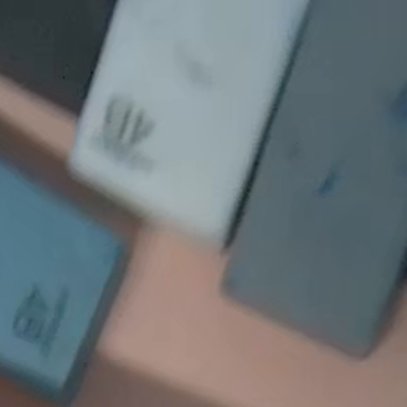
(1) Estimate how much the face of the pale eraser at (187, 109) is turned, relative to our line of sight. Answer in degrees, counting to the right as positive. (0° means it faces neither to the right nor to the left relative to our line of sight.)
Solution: -1
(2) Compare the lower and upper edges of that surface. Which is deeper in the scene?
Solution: The upper edge
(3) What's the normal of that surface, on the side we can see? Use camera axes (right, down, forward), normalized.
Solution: (-0.01, -0.25, -0.97)
